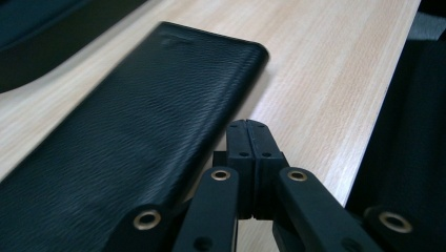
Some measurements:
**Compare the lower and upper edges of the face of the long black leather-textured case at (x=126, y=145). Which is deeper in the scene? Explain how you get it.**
Normal (right, down, forward): (-0.10, -0.51, -0.85)
Result: upper

